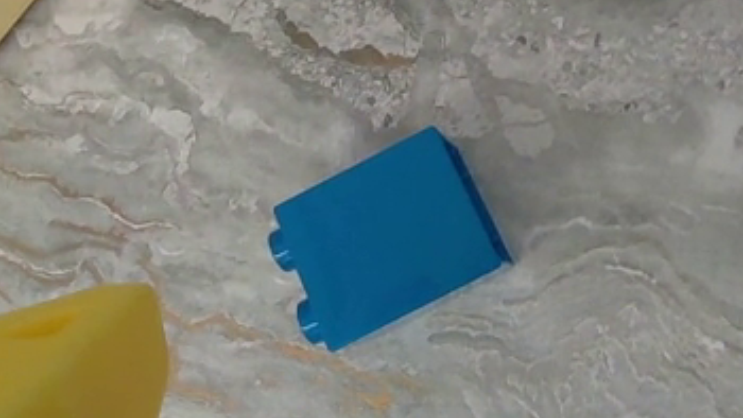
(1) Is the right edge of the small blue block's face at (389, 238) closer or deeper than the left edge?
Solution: Closer
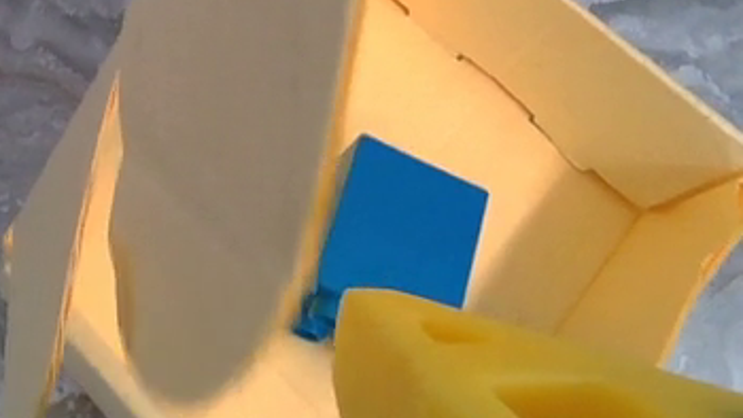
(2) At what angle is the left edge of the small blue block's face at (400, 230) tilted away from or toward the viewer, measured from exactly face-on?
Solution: 26 deg toward
